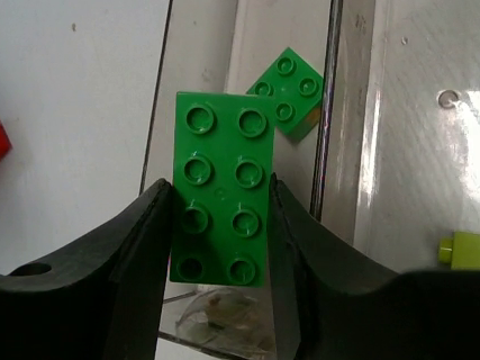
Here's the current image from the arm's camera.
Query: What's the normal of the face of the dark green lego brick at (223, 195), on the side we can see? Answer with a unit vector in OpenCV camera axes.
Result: (0.02, 0.08, -1.00)
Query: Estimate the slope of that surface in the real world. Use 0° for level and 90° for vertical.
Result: 28°
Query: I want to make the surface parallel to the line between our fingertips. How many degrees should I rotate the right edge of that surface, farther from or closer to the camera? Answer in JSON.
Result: {"turn": "closer", "degrees": 1}
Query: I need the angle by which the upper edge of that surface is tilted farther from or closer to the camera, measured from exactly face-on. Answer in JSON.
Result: {"direction": "closer", "degrees": 7}
